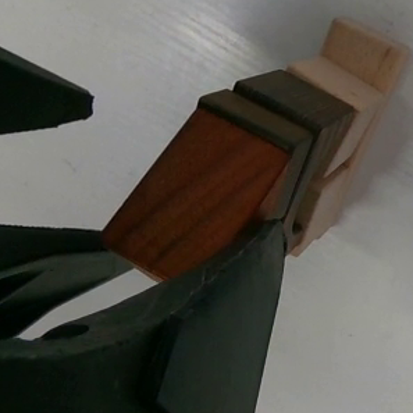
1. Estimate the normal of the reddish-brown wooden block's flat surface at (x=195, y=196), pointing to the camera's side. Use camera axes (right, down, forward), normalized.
x=-0.19, y=-0.27, z=-0.94
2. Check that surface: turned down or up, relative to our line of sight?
up
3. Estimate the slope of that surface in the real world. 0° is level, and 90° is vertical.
44°
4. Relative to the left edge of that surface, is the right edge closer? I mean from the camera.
yes
